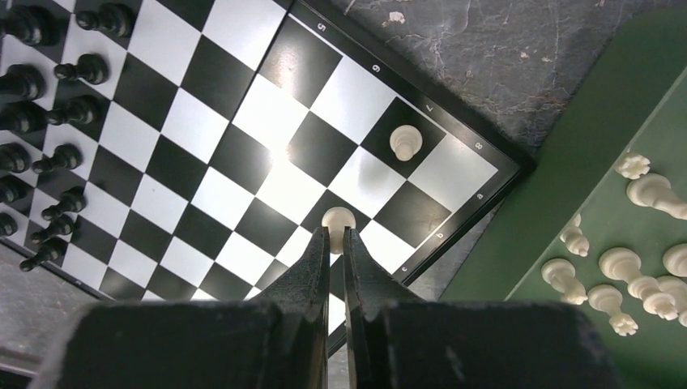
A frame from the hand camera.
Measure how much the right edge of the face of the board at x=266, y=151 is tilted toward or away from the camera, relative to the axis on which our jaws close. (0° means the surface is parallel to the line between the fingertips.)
Toward by 10 deg.
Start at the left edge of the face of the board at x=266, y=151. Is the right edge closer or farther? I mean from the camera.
Closer.
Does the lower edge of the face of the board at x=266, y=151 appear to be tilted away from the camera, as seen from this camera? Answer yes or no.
Yes.
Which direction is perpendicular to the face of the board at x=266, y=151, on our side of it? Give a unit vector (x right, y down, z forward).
x=-0.16, y=0.43, z=-0.89
